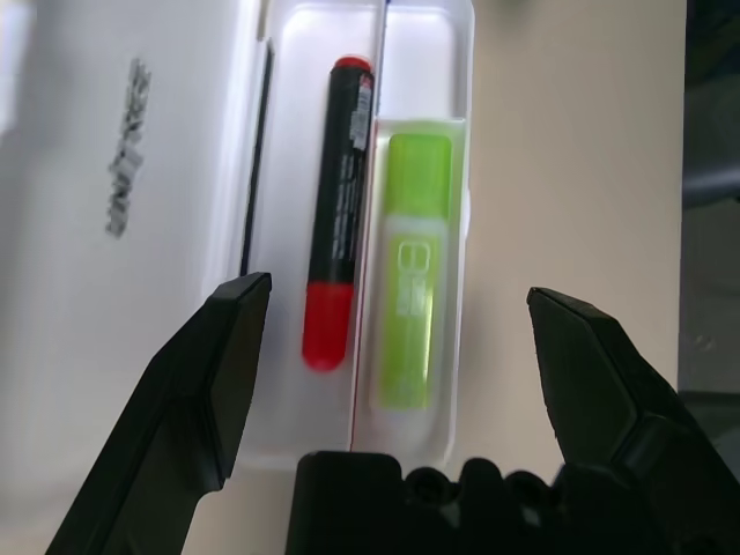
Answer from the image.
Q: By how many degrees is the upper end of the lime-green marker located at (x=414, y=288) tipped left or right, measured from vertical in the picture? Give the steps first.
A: Ends: upper (x=427, y=134); lower (x=400, y=444)
Result: 5° right
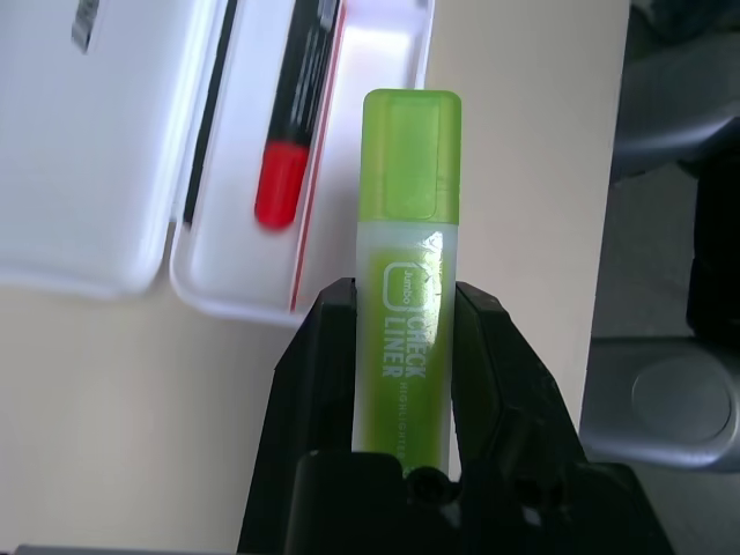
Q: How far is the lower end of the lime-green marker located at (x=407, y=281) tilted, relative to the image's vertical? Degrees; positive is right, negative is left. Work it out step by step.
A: Ends: lower (x=398, y=470); upper (x=415, y=91)
Result: -3
